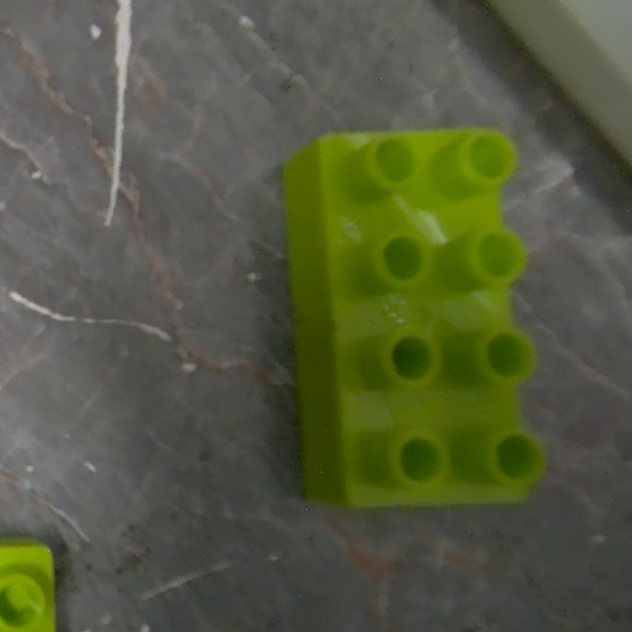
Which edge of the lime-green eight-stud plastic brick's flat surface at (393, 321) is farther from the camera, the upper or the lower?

The upper edge

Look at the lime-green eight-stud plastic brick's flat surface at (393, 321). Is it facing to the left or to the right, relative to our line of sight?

To the right

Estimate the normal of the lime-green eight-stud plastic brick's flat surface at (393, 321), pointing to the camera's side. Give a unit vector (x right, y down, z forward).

[0.59, -0.20, -0.78]

